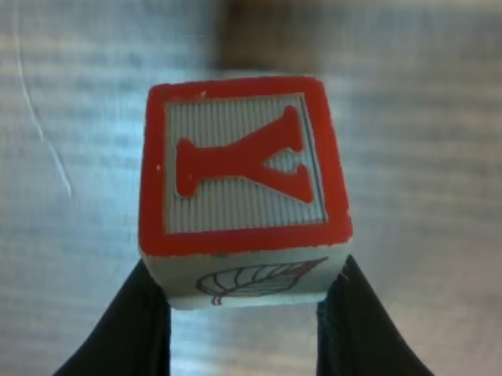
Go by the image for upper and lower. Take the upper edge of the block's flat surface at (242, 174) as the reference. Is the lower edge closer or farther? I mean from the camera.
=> closer
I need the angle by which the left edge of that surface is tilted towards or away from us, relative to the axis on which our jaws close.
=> 1 deg away from us
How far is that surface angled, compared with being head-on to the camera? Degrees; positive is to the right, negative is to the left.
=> 0
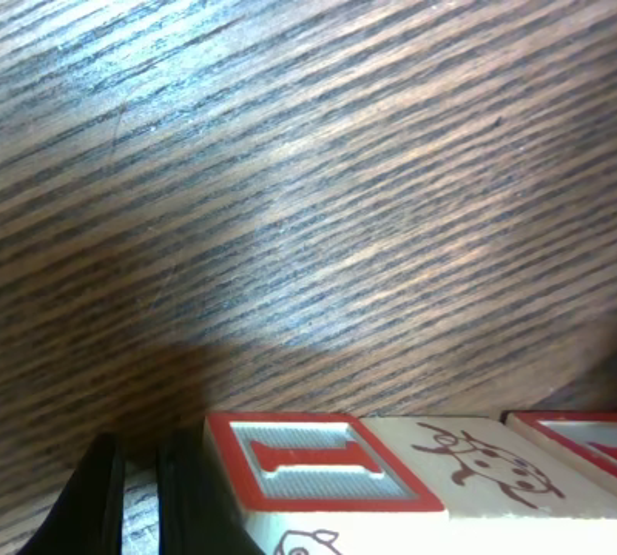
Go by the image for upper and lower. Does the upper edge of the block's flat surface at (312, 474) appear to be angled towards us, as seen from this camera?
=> no
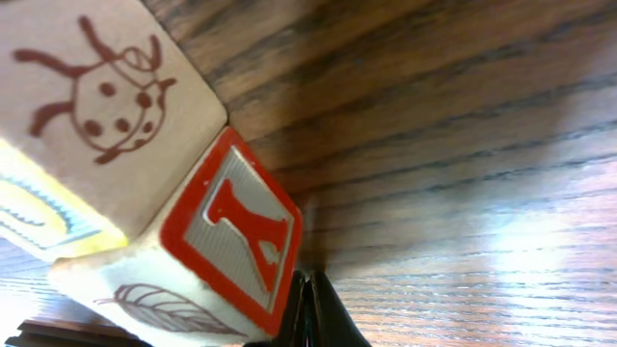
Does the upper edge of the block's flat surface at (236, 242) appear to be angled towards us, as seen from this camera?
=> no
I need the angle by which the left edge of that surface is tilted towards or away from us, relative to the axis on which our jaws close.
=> 59 deg towards us
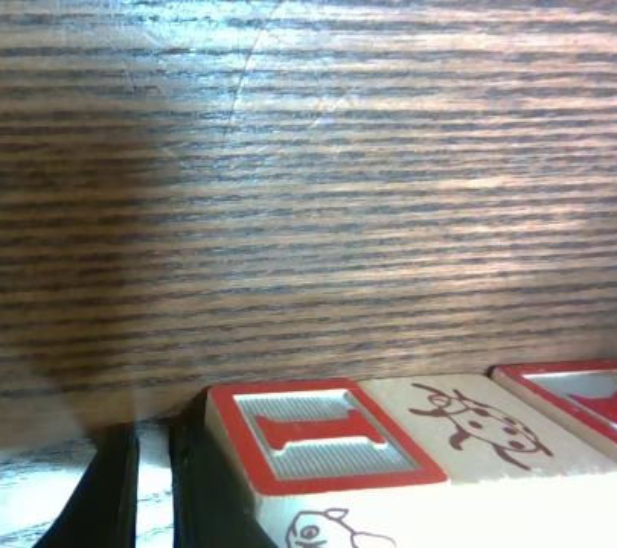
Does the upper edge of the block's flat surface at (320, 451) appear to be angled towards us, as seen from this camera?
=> no
